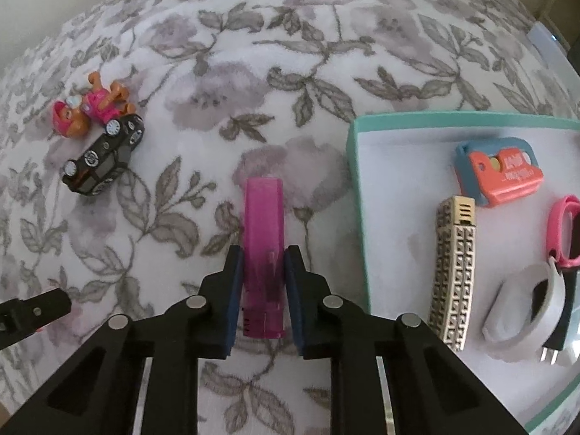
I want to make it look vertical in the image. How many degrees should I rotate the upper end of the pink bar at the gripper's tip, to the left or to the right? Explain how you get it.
Ends: upper column 262, row 177; lower column 265, row 338
Result: Turn it 1 degree right

